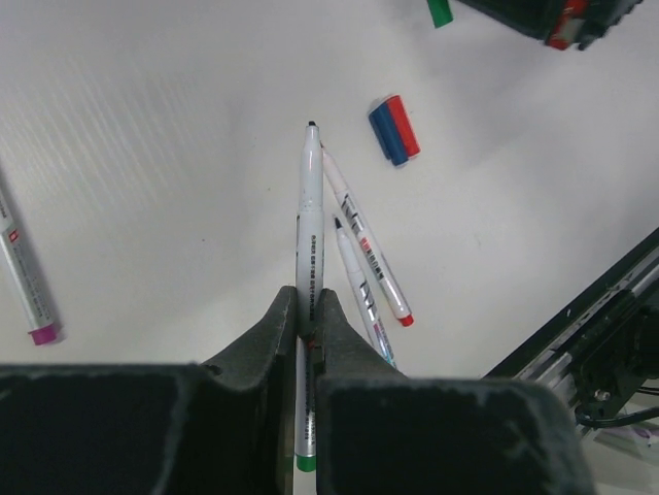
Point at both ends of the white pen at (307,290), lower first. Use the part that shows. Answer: (300,471) and (314,122)
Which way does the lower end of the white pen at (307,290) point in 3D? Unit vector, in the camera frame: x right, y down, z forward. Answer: (-0.04, 1.00, -0.05)
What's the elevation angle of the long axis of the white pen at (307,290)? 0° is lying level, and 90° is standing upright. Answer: 1°
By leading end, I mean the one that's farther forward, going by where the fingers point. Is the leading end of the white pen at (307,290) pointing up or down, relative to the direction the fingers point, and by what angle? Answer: 38° up
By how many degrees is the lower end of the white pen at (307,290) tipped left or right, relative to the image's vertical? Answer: 2° left
